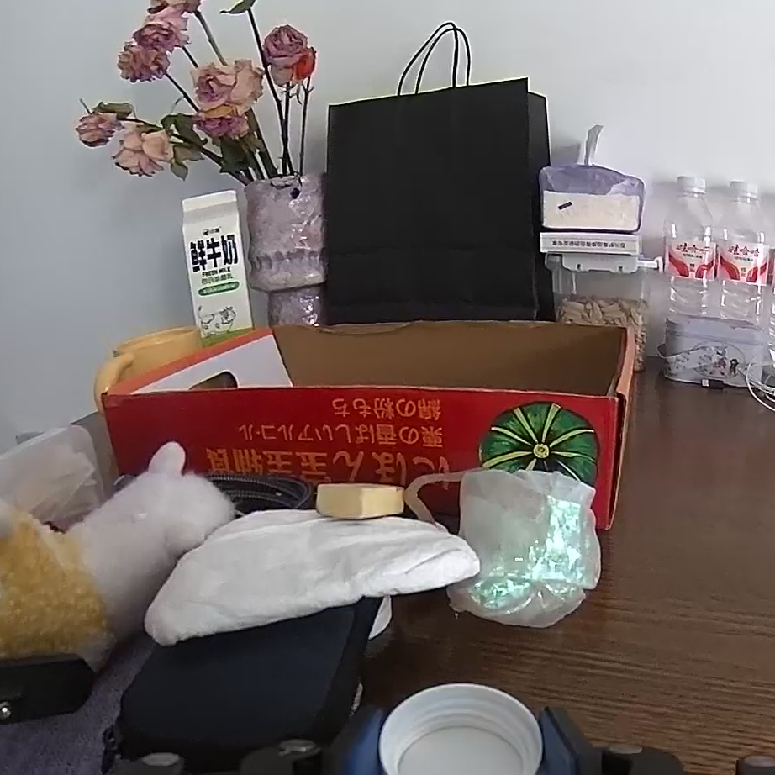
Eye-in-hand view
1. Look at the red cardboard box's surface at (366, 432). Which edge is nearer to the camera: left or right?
right
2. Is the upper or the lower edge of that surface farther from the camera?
lower
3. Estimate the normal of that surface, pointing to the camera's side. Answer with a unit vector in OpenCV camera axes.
x=-0.35, y=0.29, z=-0.89
